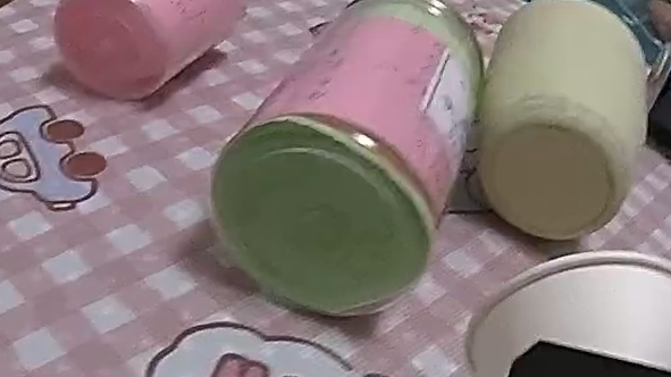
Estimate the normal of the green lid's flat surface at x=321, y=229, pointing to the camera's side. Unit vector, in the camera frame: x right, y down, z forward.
[-0.26, 0.49, -0.83]
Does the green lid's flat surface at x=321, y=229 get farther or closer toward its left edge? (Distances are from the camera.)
Farther.
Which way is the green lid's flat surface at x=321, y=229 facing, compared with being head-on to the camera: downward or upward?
Downward.
